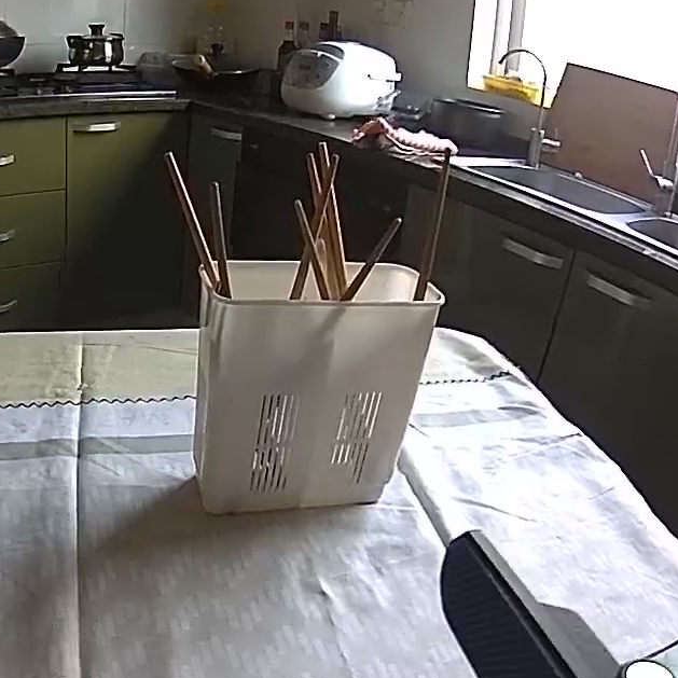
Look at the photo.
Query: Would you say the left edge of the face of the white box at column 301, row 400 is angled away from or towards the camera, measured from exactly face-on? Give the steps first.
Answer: Normal (right, down, forward): (0.32, 0.48, -0.82)
Result: towards the camera
